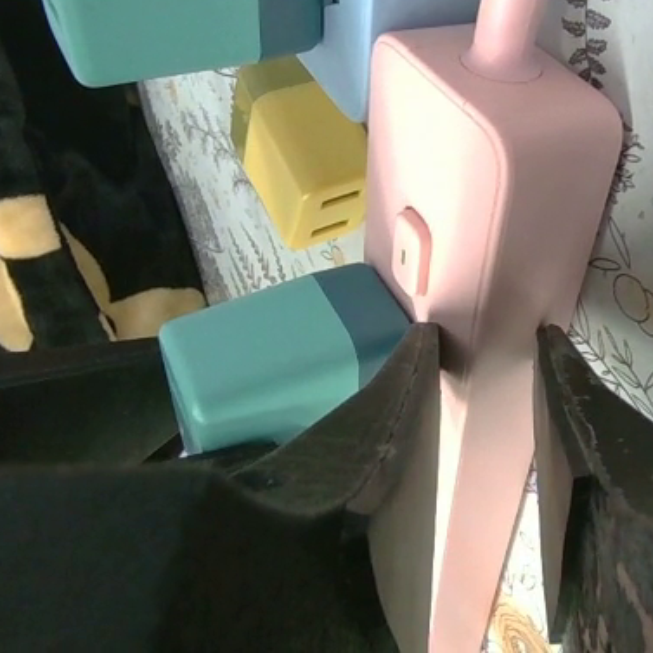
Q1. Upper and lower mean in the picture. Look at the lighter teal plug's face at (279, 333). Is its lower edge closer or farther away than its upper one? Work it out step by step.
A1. Normal (right, down, forward): (-0.07, -0.66, -0.75)
Result: closer

